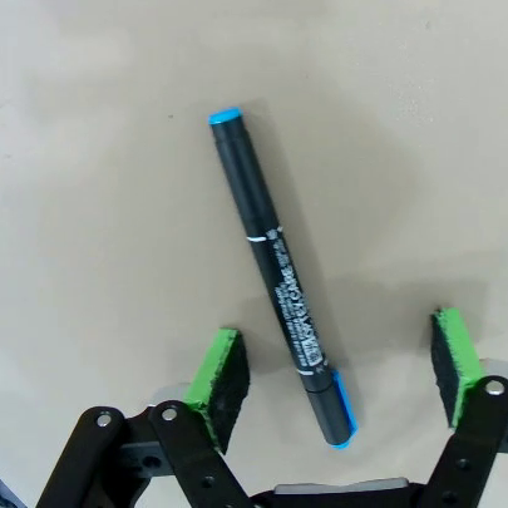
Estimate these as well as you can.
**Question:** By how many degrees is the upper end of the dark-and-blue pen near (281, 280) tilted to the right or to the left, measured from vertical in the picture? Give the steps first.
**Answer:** Ends: upper (220, 112); lower (348, 445)
Result: To the left by 21°.

